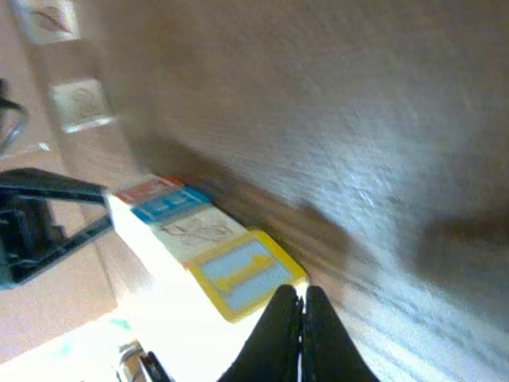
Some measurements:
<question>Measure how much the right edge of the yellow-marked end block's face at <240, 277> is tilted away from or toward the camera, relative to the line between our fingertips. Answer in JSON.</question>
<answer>{"direction": "toward", "degrees": 4}</answer>
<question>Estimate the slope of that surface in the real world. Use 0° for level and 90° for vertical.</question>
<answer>86 degrees</answer>
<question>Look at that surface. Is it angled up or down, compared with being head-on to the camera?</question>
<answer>up</answer>
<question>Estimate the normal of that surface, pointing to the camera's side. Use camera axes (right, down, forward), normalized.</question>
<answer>x=-0.13, y=-0.82, z=-0.55</answer>
